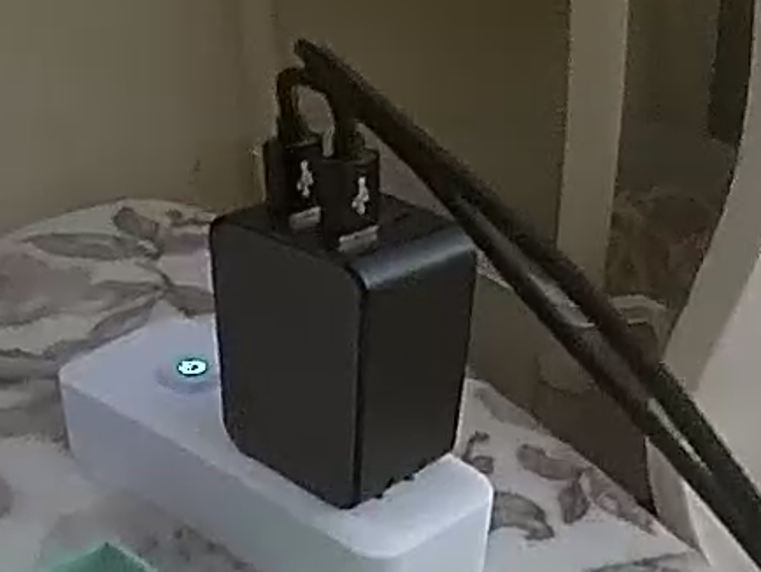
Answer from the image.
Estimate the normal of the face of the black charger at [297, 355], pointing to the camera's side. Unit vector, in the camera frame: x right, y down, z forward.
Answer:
(-0.60, 0.33, -0.73)
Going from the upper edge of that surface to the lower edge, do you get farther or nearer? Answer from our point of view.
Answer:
farther
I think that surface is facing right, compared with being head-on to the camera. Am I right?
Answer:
no
